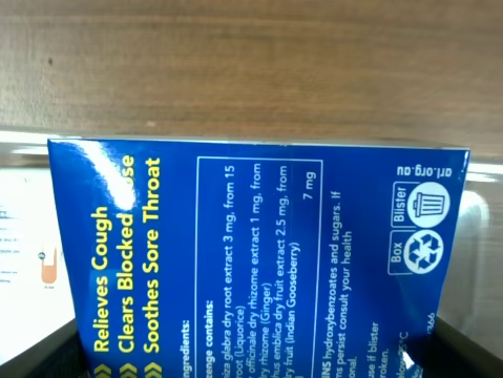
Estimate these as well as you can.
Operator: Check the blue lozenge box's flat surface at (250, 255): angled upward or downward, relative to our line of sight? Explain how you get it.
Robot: Normal (right, down, forward): (0.03, 0.12, -0.99)
Result: Down
